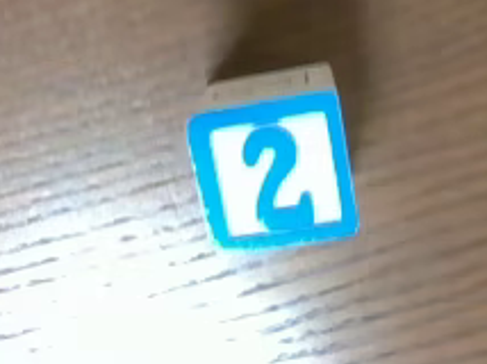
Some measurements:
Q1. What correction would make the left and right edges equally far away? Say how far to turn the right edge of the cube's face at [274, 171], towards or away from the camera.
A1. turn it away from the camera by 2°

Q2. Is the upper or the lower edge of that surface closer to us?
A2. upper

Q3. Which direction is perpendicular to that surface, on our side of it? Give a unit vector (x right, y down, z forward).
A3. [-0.07, 0.31, -0.95]

